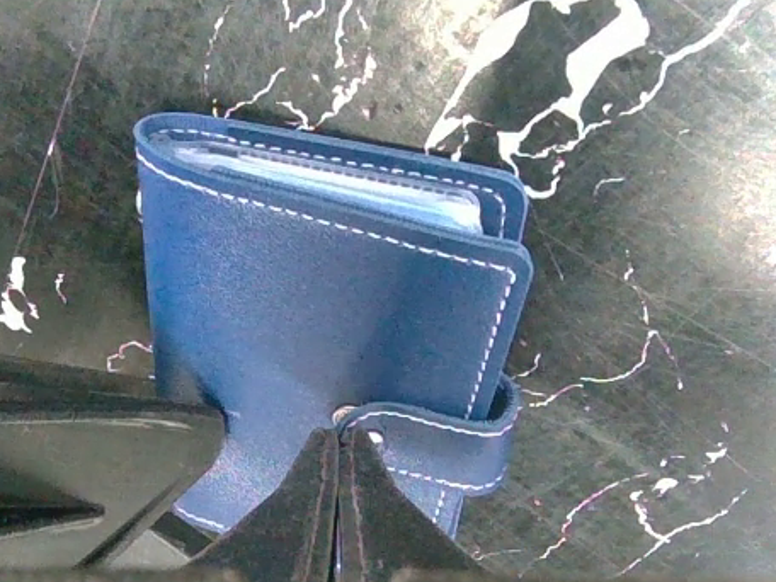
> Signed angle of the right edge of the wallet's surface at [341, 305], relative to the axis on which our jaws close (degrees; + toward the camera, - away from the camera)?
20
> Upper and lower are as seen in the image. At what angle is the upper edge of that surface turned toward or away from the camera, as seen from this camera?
Toward the camera by 35°.
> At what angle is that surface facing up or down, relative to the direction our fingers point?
Up by 12°.
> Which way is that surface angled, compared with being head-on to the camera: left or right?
Left.
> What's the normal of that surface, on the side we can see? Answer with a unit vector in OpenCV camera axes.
x=-0.28, y=0.52, z=-0.81
